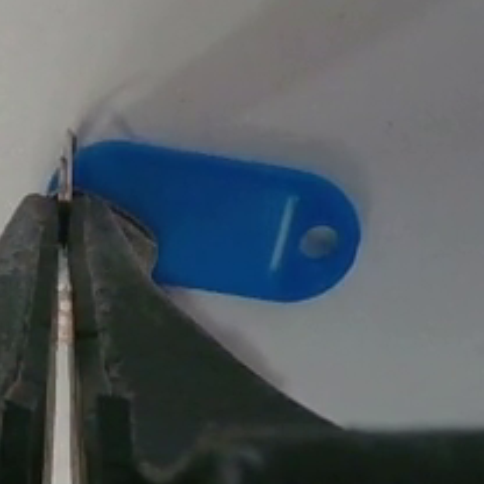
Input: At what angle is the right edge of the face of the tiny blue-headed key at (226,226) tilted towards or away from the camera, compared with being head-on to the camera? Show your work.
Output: Normal (right, down, forward): (0.13, 0.37, -0.92)
Result: Away from the camera by 7°
